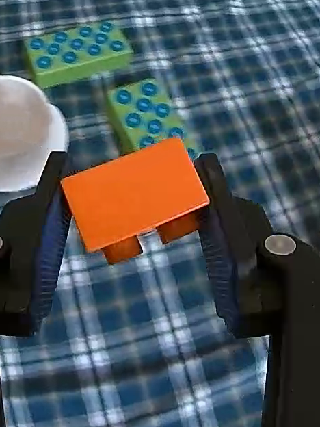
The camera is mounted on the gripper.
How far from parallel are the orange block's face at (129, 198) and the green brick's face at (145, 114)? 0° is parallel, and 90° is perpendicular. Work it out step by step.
Normal (right, down, forward): [-0.08, -0.10, -0.99]
Other normal: [0.14, -0.35, -0.92]
Result: 20°
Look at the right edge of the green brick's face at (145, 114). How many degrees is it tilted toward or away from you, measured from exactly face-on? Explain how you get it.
Normal (right, down, forward): [0.14, -0.35, -0.92]
Result: 8° away
